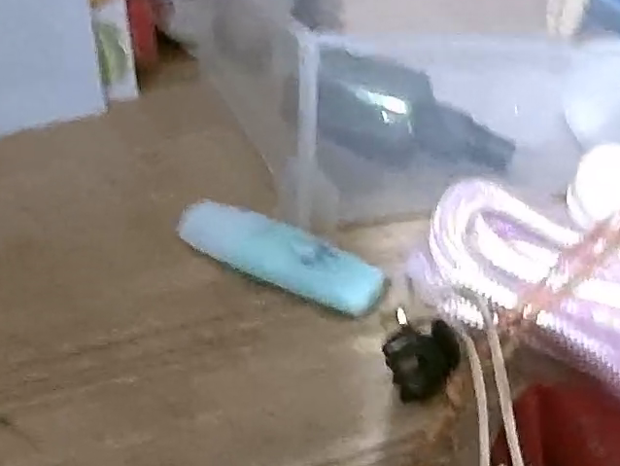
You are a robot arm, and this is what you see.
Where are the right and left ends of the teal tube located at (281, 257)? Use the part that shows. (379, 303) and (181, 213)
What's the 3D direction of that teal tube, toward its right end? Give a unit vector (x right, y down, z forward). x=0.86, y=0.37, z=-0.34
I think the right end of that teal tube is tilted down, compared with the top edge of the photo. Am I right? yes
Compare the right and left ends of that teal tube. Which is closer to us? right
